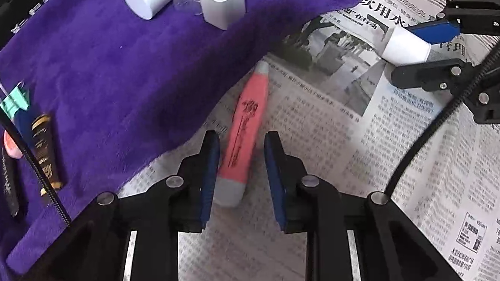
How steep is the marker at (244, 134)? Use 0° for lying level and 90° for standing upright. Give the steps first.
Ends: upper (262, 60); lower (225, 206)
Axis, lower to upper (right, down, forward): x=0.23, y=-0.95, z=0.22
Up: x=-0.01, y=-0.26, z=-0.96
Result: 2°.
